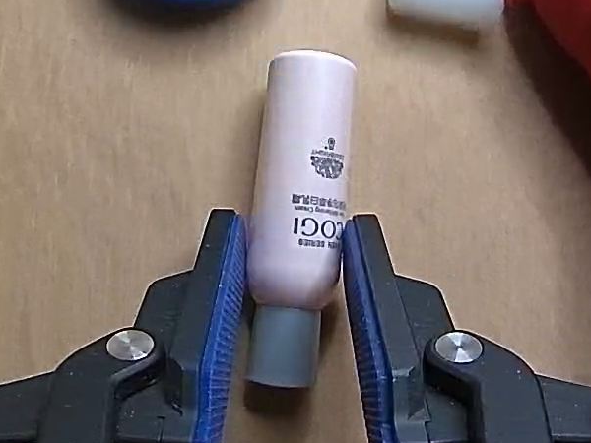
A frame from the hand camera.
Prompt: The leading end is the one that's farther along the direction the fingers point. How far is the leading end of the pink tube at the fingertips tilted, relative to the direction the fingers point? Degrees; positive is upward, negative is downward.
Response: 55

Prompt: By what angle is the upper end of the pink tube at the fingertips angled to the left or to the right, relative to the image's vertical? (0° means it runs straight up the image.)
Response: 7° to the right.

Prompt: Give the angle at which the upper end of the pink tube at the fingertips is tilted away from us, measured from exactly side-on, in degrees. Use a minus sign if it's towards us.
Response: 5

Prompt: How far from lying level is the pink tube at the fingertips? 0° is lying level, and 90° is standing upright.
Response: 3°.

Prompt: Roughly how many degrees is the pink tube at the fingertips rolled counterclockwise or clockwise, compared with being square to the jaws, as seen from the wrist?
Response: 9° clockwise.

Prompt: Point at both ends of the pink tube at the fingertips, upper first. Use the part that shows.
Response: <319, 51> and <275, 399>

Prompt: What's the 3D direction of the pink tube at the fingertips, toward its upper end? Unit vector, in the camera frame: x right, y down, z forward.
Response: [0.13, -0.99, 0.09]

